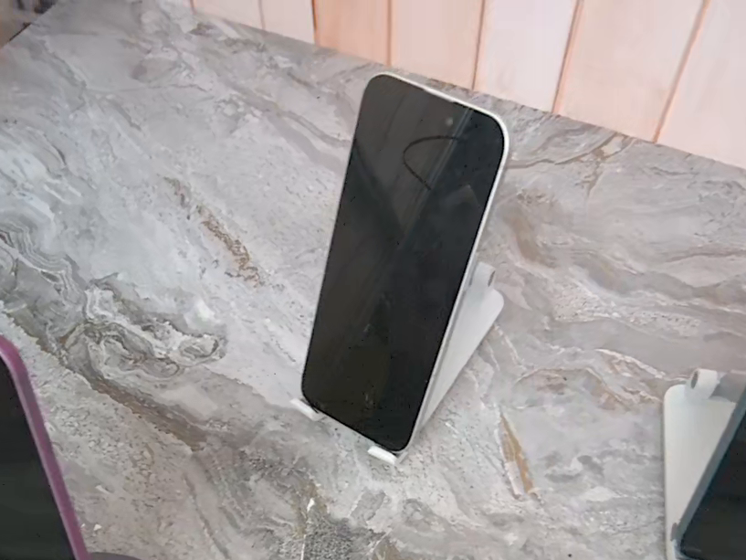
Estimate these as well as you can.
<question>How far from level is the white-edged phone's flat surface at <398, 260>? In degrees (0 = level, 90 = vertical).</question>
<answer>56°</answer>
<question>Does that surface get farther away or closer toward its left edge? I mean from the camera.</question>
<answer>farther away</answer>
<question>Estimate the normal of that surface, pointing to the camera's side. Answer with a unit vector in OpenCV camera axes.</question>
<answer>(-0.47, 0.07, -0.88)</answer>
